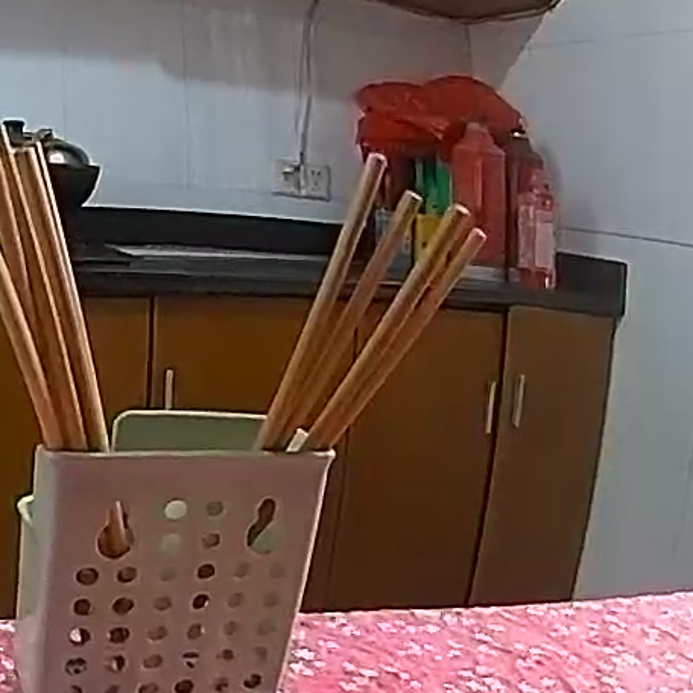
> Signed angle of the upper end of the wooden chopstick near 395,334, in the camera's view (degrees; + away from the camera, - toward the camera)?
-8
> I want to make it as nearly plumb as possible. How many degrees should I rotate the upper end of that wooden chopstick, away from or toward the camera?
Turn it 4 deg away from the camera.
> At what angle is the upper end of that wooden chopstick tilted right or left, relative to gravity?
30 deg right.
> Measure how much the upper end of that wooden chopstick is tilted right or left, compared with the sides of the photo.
35 deg right.
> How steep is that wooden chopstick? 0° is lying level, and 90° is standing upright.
60 deg.
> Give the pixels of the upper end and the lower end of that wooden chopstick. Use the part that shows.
473,215 and 310,451
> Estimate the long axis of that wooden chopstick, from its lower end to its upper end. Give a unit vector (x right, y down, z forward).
x=0.59, y=-0.79, z=-0.17
